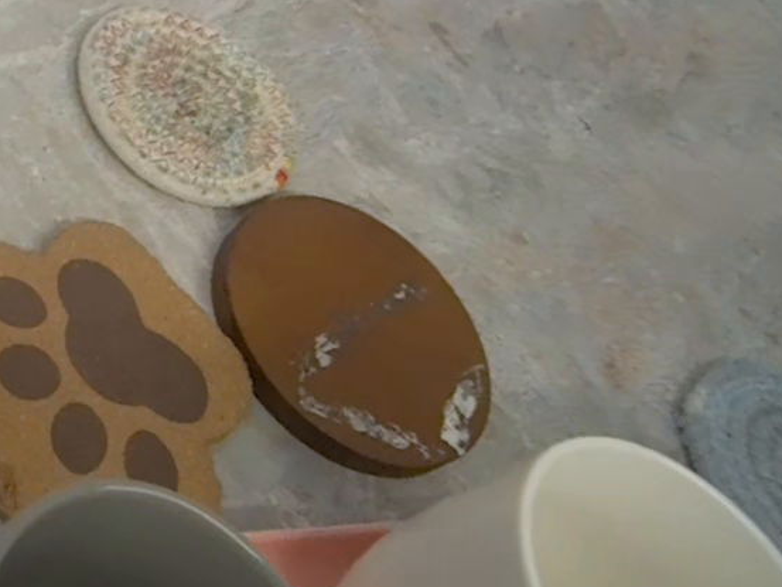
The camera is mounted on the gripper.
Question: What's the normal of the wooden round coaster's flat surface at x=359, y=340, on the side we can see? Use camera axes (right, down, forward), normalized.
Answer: [0.59, -0.47, -0.66]

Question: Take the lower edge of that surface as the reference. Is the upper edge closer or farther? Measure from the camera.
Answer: farther

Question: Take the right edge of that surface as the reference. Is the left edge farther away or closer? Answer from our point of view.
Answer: closer

